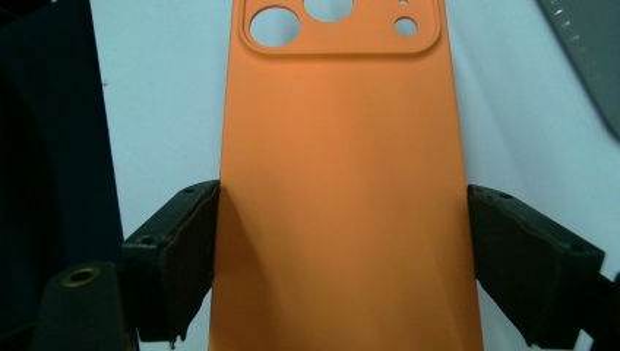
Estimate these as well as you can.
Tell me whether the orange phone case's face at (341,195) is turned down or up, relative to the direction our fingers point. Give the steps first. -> Normal (right, down, forward): (-0.01, -0.17, -0.98)
Fingers: (-0.01, -0.30, 0.96)
Result: up
